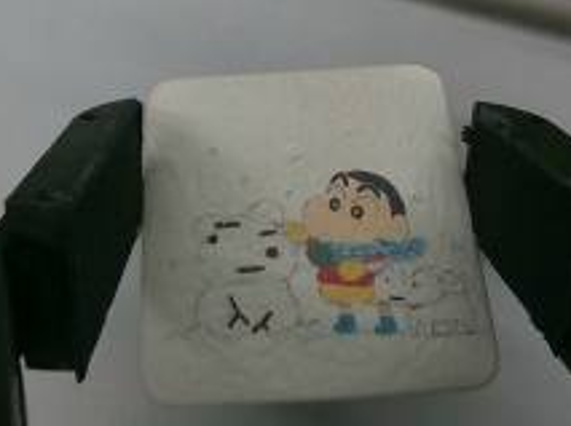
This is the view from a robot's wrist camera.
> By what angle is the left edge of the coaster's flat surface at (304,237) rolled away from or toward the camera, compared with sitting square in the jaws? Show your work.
Normal (right, down, forward): [-0.01, -0.24, -0.97]
Line between the fingertips: [1.00, 0.00, 0.06]
Result: 4 degrees away
